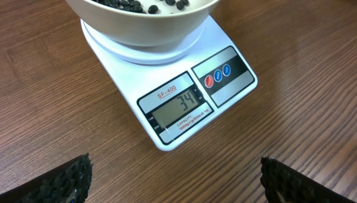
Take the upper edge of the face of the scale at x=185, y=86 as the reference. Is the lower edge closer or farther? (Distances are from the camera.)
Closer
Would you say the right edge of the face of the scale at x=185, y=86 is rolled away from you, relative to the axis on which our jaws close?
Yep
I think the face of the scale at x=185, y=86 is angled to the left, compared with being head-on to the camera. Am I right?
Nope
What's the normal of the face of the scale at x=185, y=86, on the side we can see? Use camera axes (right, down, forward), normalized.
[0.24, -0.23, -0.94]
